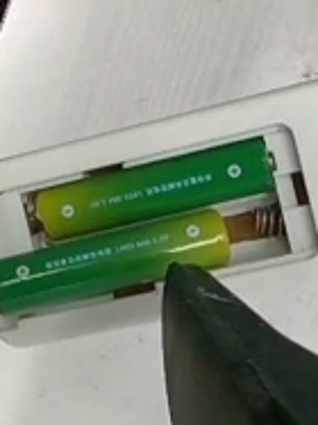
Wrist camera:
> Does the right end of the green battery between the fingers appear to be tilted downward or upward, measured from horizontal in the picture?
Up
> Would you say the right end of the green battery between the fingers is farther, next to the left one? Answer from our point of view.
No
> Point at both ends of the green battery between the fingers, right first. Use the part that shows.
(272, 163) and (35, 219)
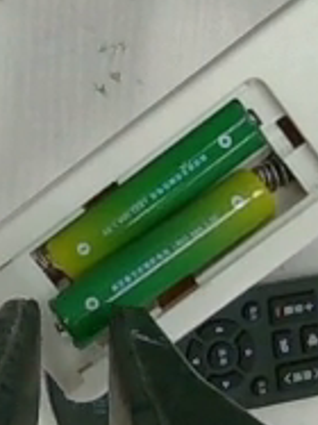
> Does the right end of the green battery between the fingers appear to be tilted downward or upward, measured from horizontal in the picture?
Up
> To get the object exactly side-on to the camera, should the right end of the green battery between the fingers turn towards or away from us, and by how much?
Turn it 3 deg away from us
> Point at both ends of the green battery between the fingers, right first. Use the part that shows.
(257, 120) and (50, 266)
